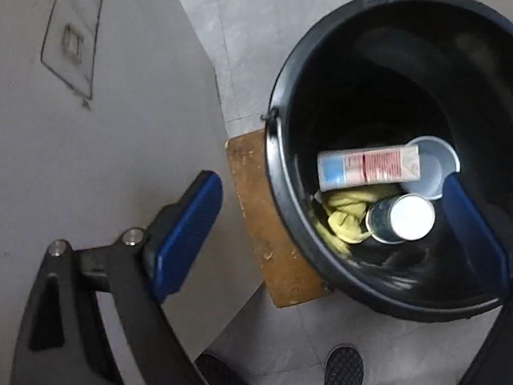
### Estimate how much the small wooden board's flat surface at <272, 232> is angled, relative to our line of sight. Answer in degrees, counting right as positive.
-5

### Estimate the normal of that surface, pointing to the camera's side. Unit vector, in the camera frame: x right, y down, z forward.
[-0.14, -0.08, -0.99]

